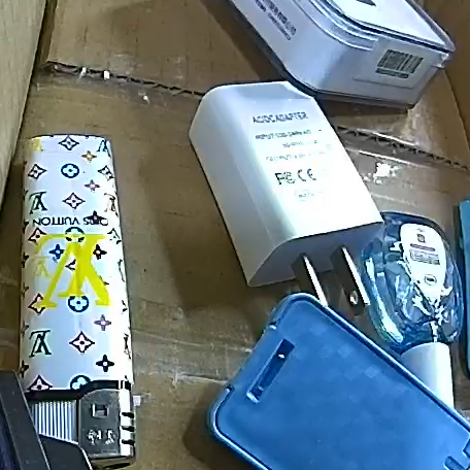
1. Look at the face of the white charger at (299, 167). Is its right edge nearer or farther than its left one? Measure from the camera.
Farther.
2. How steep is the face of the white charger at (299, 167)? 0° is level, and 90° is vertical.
1°.
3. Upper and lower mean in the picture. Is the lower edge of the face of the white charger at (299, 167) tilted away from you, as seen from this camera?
No.
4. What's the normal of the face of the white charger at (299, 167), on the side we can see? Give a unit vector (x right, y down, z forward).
(0.37, -0.51, -0.77)
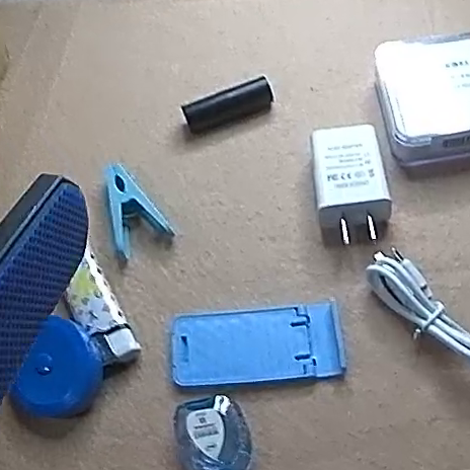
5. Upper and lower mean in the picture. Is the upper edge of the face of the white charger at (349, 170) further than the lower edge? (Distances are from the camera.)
Yes.
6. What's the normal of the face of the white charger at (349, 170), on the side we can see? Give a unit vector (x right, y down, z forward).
(-0.16, -0.47, -0.87)
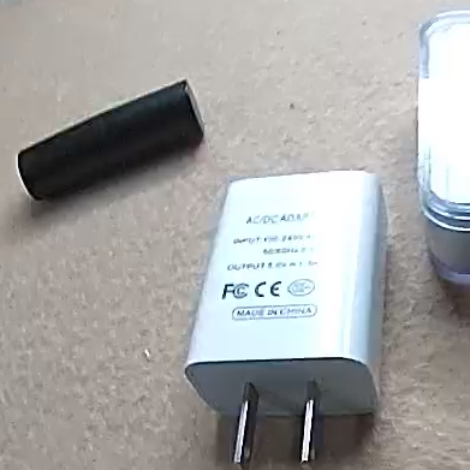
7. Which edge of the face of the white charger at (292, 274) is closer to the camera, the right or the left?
Right.
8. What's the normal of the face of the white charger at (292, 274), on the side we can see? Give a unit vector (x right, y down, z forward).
(-0.28, -0.63, -0.73)
